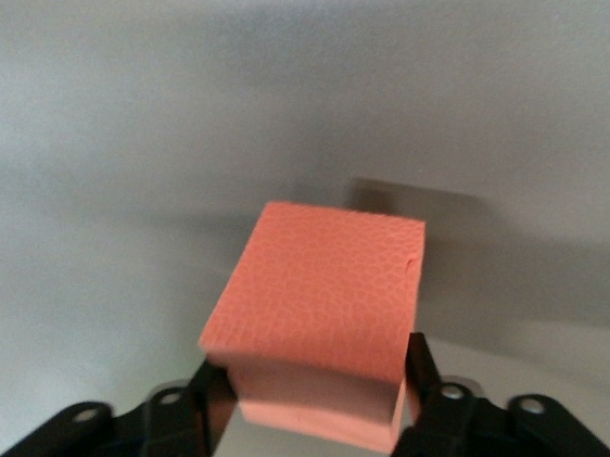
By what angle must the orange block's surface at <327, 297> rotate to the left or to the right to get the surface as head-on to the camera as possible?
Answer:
turn it to the right by 6°
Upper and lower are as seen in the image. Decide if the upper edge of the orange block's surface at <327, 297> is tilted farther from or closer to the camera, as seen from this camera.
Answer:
farther from the camera
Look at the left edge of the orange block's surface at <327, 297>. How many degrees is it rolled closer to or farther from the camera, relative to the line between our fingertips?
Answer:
farther from the camera by 3°
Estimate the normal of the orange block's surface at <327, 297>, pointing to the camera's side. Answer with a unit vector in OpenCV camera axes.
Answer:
x=-0.13, y=-0.58, z=-0.80
